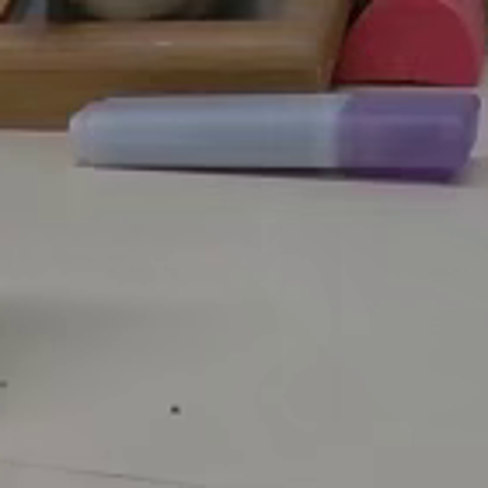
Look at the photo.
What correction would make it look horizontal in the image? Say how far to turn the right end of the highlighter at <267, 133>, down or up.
0°
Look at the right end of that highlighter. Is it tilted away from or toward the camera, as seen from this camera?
toward the camera
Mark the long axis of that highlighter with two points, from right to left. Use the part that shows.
<473, 134> and <71, 132>
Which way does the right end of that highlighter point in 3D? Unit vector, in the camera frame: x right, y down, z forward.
x=0.97, y=0.06, z=-0.22
